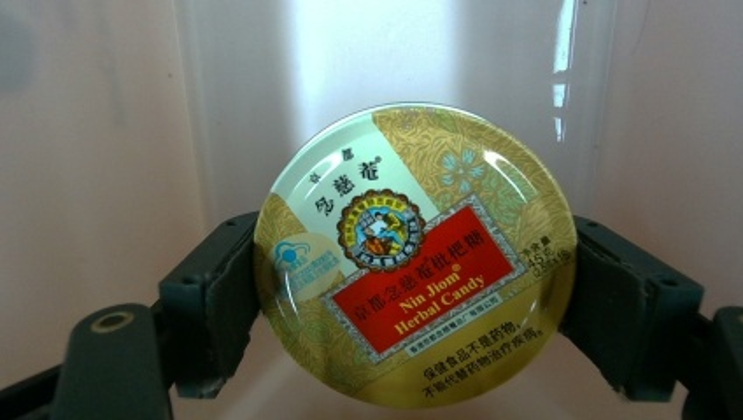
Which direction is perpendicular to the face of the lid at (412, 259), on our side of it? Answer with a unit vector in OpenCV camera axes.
[-0.04, 0.21, -0.98]
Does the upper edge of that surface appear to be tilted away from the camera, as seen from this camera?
No.
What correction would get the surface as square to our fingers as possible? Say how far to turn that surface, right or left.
Turn it 3° right.
